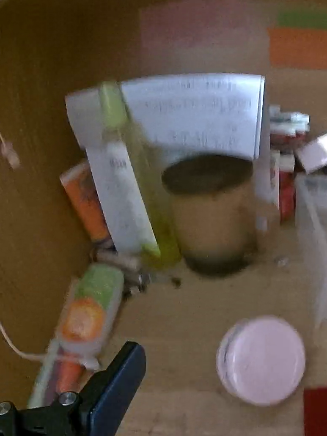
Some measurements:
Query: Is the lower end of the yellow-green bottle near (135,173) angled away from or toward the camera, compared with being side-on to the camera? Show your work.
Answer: Ends: lower (169,266); upper (110,80)
Axis, upper to lower (right, down, forward): (0.29, 0.84, 0.45)
Result: Away from the camera
